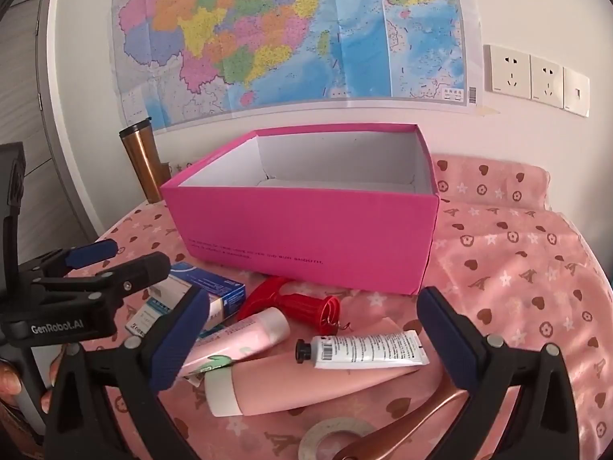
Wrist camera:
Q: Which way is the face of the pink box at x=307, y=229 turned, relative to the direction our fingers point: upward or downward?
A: Downward.
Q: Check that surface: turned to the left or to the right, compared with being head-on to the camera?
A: To the left.
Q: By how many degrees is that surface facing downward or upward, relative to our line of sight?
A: Downward by 40°.
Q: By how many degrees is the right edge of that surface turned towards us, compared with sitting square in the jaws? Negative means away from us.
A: 17
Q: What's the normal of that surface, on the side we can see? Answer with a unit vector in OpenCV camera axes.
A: x=-0.31, y=0.61, z=-0.73
